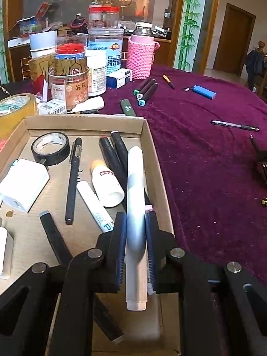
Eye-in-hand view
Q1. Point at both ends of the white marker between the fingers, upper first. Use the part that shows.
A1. (135, 146) and (137, 311)

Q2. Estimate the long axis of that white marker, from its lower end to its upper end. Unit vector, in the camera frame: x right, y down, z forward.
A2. x=0.00, y=-0.80, z=0.59

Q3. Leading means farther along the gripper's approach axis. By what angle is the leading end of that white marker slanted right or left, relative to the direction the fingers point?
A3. 1 degree left

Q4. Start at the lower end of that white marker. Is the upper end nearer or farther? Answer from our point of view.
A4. farther

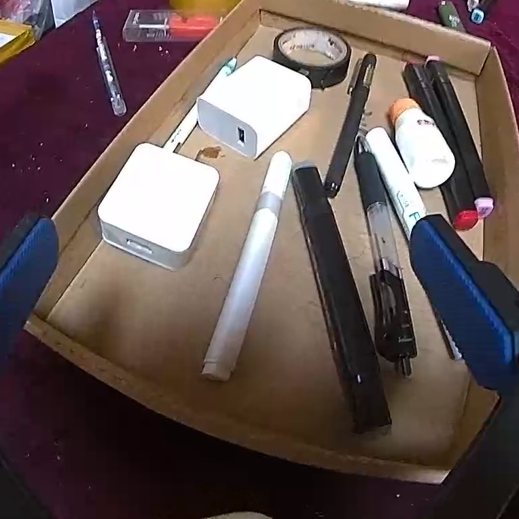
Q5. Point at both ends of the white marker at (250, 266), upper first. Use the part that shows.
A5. (283, 151) and (213, 379)

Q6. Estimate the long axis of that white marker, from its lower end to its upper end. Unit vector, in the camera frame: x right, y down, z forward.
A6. x=0.24, y=-0.87, z=0.43

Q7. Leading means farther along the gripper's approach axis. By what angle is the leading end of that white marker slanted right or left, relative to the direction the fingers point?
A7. 18 degrees right

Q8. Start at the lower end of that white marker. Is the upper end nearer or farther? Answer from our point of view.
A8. farther

